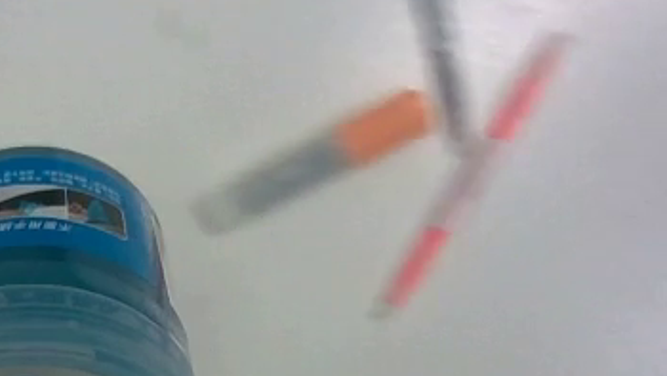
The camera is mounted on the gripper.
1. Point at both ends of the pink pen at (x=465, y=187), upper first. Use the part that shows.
(x=561, y=34) and (x=383, y=317)
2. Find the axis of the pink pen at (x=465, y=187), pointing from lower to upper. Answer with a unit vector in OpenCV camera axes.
(0.46, -0.89, -0.02)
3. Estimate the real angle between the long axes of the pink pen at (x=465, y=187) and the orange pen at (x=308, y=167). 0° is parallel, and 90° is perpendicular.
37°
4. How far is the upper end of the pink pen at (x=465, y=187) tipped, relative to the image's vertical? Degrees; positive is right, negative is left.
32
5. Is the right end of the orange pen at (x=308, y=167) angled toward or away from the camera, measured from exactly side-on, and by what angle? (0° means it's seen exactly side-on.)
2° toward
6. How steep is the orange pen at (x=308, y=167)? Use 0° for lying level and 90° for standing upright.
2°
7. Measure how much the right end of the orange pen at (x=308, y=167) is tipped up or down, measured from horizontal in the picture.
26° up
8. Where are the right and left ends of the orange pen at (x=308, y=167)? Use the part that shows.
(x=430, y=106) and (x=198, y=221)
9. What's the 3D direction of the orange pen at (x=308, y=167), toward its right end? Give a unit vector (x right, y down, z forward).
(0.90, -0.43, -0.01)
